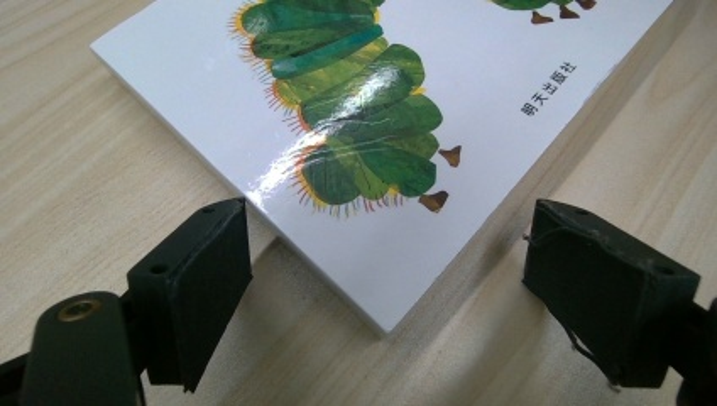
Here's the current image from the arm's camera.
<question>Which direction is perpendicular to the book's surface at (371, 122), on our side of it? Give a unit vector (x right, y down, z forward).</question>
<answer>x=0.02, y=-0.37, z=-0.93</answer>
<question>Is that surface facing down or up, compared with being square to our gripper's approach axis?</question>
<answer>up</answer>
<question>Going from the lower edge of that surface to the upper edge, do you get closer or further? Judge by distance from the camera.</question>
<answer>further</answer>
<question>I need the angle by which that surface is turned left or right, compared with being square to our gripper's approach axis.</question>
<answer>1 degree right</answer>
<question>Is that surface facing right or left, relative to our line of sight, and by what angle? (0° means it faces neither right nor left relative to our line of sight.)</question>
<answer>3 degrees right</answer>
